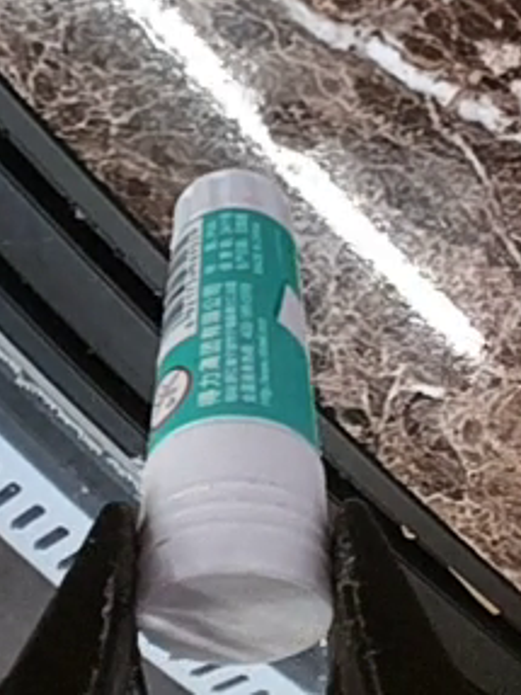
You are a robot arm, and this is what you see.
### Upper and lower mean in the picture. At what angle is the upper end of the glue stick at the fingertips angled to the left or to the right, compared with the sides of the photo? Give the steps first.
Ends: upper (237, 170); lower (230, 663)
Result: To the right by 1 degree

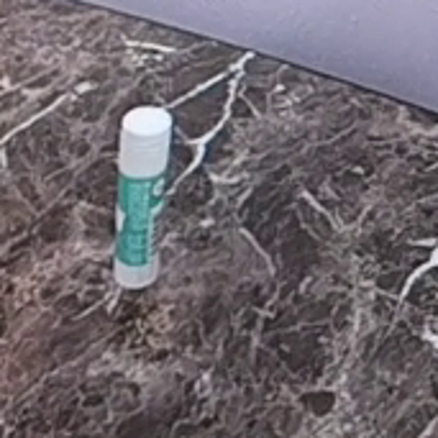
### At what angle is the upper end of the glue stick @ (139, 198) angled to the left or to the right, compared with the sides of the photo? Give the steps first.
Ends: upper (150, 108); lower (133, 288)
Result: To the right by 5 degrees

